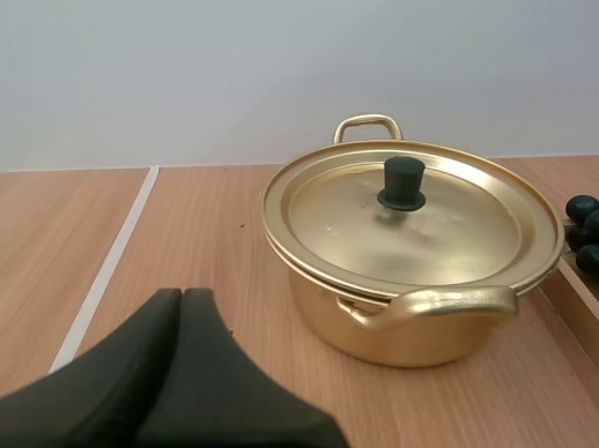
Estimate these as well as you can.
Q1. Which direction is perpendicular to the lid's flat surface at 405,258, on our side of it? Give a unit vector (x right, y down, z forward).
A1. x=0.00, y=-0.81, z=-0.59

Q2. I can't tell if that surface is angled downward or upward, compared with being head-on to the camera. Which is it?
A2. up

